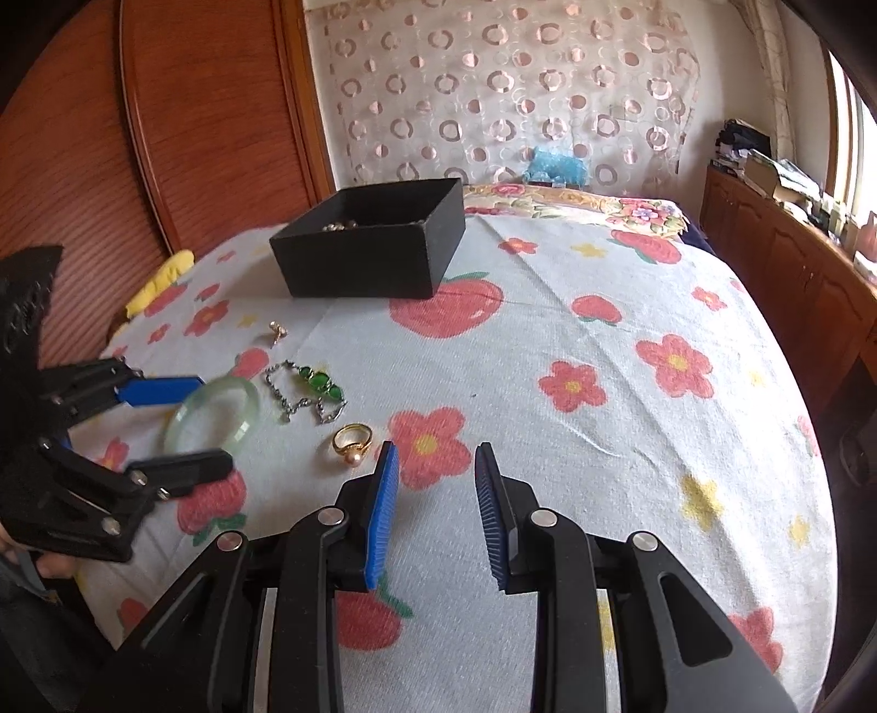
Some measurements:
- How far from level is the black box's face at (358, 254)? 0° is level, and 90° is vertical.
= 90 deg
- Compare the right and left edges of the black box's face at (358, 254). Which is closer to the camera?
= right
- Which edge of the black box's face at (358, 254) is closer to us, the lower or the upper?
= upper
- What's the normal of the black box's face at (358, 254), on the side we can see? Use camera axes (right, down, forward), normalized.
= x=-0.23, y=0.68, z=-0.69
